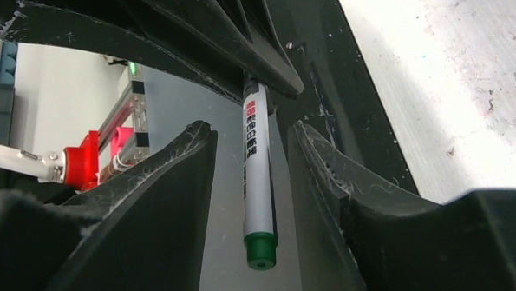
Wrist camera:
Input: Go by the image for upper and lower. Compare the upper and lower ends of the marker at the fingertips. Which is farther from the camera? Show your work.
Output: Ends: lower (x=260, y=270); upper (x=253, y=76)
Axis, upper to lower (right, down, forward): [0.03, 0.68, -0.73]
Result: upper
